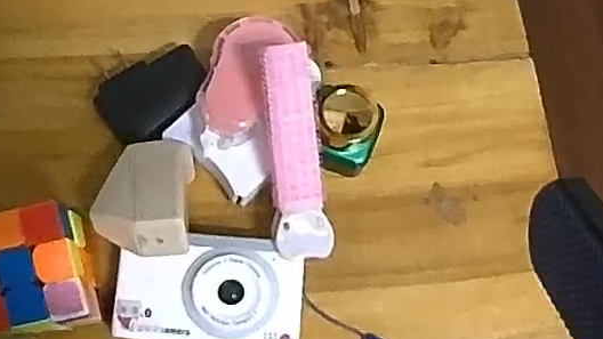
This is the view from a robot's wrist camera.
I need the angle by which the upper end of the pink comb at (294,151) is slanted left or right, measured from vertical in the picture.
left by 6 degrees
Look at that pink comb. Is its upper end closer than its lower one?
yes
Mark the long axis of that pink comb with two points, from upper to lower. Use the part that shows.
(283,43) and (305,259)
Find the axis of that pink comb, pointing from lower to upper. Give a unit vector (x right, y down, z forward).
x=-0.10, y=-0.98, z=-0.18
